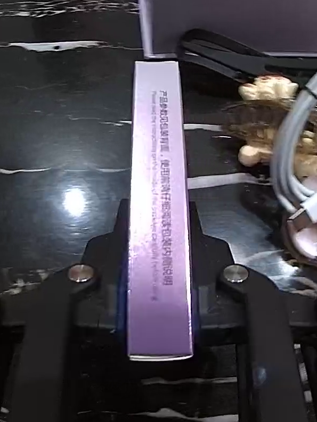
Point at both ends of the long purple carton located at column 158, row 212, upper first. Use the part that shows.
column 157, row 61 and column 158, row 361

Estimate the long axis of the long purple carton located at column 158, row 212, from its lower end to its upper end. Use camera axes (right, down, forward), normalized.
x=-0.01, y=-0.95, z=0.31

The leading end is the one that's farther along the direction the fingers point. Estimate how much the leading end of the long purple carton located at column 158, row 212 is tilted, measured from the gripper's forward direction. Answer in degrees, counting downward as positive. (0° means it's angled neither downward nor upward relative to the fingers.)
-42

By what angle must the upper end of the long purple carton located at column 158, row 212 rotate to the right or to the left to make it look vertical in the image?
0°

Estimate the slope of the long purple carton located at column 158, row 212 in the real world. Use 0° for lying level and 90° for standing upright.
0°

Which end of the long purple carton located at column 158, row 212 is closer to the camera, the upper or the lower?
The lower end

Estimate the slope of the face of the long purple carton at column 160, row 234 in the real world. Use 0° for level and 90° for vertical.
1°

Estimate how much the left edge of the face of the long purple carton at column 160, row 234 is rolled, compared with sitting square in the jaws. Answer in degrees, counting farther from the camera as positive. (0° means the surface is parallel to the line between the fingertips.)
1

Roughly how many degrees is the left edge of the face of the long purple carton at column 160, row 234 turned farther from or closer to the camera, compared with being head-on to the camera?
1° closer to the camera

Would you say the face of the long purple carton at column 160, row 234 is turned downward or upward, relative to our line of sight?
Upward

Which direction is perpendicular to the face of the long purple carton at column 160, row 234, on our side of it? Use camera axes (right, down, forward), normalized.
x=0.01, y=-0.32, z=-0.95

